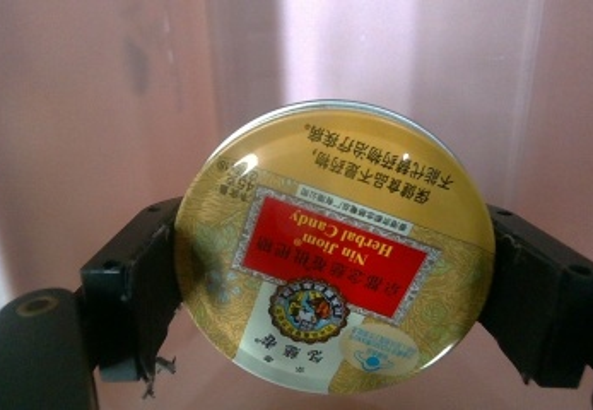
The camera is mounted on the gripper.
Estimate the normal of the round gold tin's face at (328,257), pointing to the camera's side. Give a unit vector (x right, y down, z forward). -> [-0.08, 0.29, -0.95]
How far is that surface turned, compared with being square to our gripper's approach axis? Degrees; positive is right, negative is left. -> -7
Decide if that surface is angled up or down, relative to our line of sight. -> Down.
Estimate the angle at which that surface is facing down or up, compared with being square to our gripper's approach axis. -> 0°.
